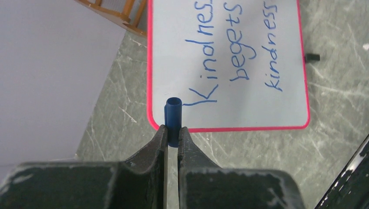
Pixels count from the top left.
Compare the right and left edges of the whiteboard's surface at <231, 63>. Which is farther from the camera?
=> The right edge
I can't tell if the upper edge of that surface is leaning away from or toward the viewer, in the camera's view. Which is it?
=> Away from the viewer
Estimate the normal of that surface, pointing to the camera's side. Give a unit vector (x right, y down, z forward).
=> [0.35, -0.10, -0.93]
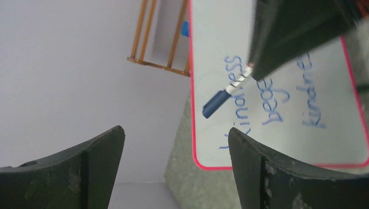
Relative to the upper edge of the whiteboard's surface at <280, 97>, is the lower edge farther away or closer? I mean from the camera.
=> Closer
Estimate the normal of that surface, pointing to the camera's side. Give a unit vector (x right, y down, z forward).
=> [-0.09, -0.23, -0.97]
